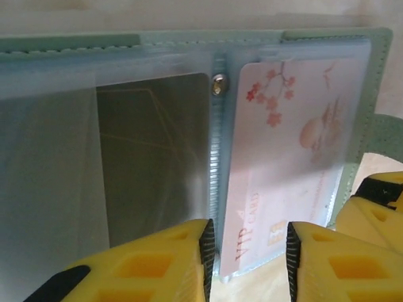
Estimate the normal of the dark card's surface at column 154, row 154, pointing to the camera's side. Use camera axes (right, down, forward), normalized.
[0.45, 0.42, -0.79]

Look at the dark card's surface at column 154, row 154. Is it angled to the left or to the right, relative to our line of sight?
right

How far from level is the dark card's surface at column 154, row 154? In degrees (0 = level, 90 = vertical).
3 degrees

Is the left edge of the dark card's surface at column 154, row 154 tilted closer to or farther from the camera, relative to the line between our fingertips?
closer

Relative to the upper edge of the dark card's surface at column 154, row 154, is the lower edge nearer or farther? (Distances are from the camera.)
farther

